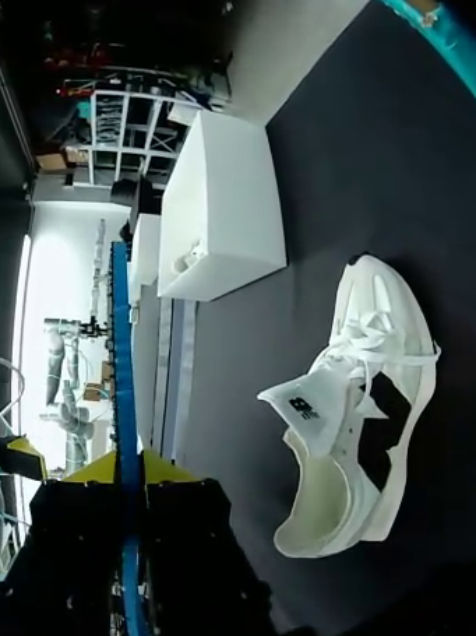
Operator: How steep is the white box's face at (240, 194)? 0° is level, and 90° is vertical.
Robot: 87 degrees
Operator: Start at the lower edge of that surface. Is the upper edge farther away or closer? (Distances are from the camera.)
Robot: farther away
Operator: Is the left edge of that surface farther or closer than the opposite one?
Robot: closer
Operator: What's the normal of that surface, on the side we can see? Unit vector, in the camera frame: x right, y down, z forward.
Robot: (0.49, -0.10, -0.87)
